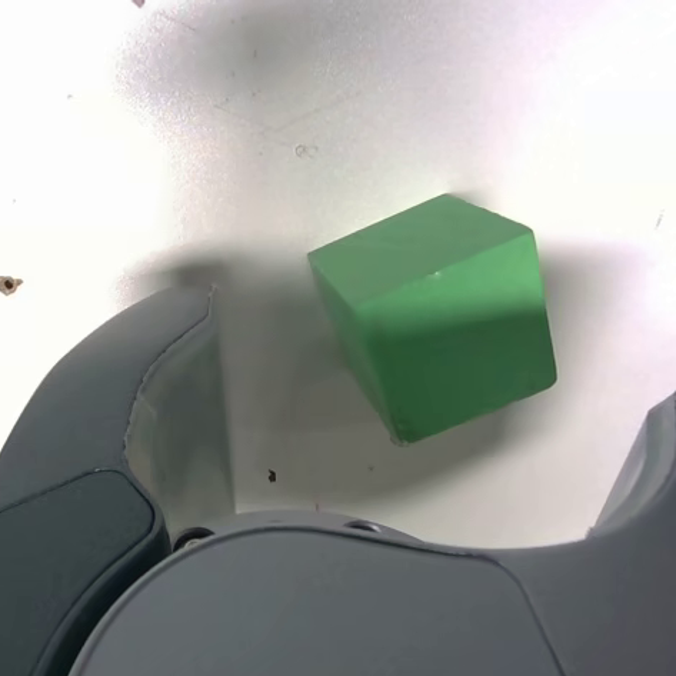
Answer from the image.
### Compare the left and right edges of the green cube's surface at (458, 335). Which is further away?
right

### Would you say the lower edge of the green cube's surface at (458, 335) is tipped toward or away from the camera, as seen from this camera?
away

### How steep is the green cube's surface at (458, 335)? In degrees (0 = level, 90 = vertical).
4 degrees

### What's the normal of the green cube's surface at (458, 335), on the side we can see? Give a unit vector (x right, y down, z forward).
[0.27, 0.36, -0.89]

